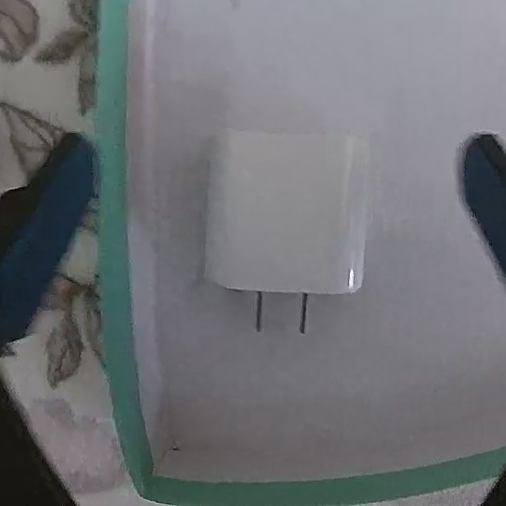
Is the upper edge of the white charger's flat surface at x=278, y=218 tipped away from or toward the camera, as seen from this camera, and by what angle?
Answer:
6° toward.
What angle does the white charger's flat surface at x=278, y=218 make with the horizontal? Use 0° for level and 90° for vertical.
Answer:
1°.
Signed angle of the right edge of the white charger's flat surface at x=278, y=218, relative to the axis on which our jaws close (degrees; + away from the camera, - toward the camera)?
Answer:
0
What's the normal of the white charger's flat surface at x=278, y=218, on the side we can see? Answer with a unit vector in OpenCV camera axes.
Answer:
[-0.02, 0.17, -0.98]
